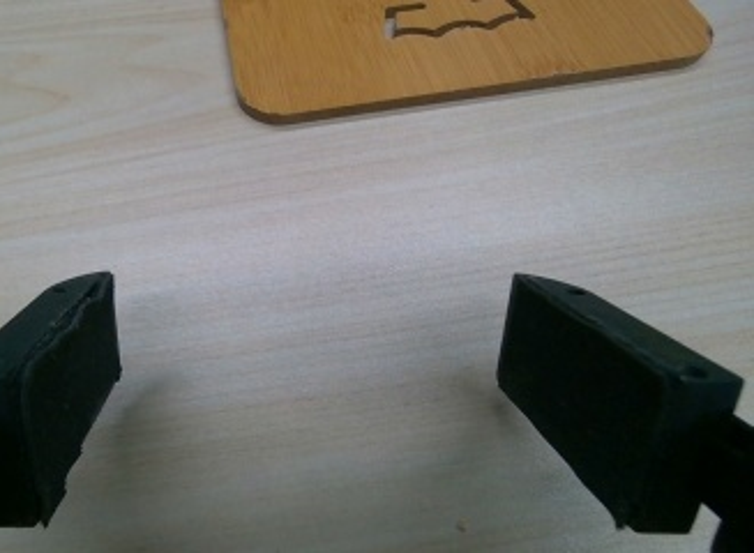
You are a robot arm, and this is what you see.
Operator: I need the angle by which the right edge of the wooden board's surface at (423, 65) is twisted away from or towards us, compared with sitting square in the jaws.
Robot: 3 degrees towards.
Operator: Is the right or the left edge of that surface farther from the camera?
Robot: Right.
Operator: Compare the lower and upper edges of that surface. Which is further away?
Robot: Upper.
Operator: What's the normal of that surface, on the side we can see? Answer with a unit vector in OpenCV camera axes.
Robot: x=0.14, y=-0.48, z=-0.86
